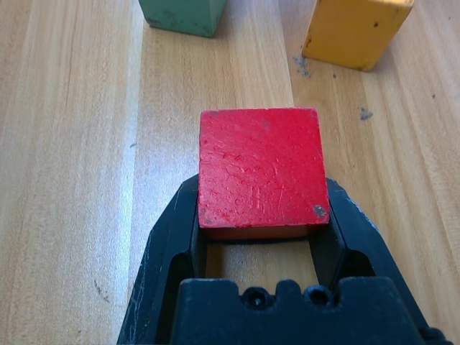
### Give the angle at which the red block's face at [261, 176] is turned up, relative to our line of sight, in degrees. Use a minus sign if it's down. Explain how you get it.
Normal (right, down, forward): x=0.00, y=-0.32, z=-0.95
Result: 18

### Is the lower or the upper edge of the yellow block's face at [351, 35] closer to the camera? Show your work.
Normal (right, down, forward): x=-0.29, y=0.91, z=-0.31
Result: The upper edge.

